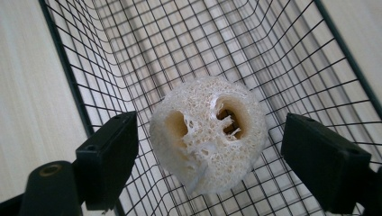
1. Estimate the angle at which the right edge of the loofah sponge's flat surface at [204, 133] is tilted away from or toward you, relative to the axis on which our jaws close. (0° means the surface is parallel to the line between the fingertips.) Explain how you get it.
Normal (right, down, forward): x=-0.10, y=-0.24, z=-0.97
Line between the fingertips: x=1.00, y=0.01, z=0.01
Result: 6 deg toward
